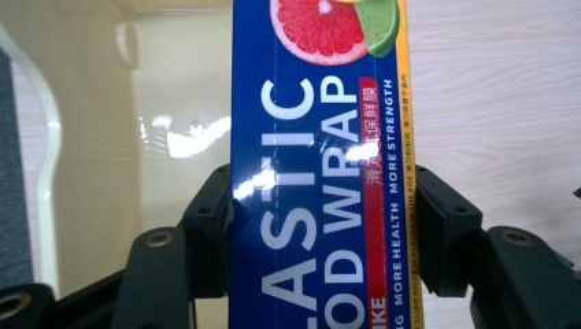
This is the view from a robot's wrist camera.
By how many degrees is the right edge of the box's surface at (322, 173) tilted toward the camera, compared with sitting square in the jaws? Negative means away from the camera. -2
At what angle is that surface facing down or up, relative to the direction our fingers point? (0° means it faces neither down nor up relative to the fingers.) up by 25 deg
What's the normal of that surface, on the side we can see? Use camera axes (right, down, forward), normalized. x=0.03, y=-0.14, z=-0.99
